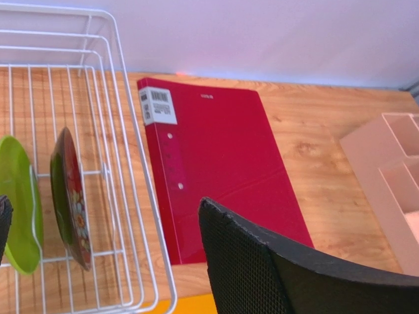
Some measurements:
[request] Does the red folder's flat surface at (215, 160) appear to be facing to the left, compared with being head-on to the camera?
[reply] No
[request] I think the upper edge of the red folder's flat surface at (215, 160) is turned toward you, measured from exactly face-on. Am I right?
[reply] No
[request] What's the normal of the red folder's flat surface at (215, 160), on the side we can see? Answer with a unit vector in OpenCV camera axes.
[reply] [0.50, -0.44, -0.74]
